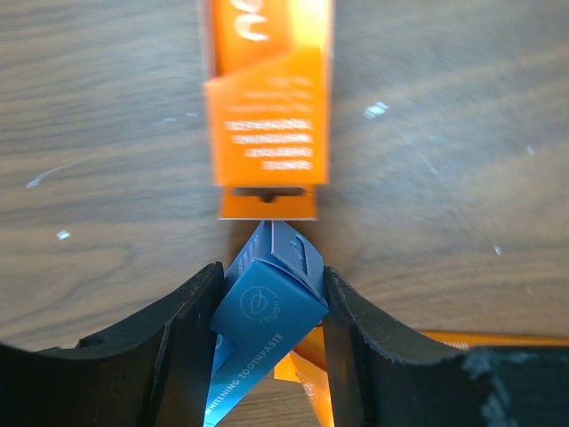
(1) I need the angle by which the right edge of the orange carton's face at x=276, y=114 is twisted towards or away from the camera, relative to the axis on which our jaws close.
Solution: towards by 2°
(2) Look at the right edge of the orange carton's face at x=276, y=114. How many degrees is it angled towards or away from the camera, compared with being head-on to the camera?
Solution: towards by 3°
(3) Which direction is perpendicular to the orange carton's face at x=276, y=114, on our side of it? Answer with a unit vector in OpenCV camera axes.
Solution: (-0.03, 0.38, -0.92)
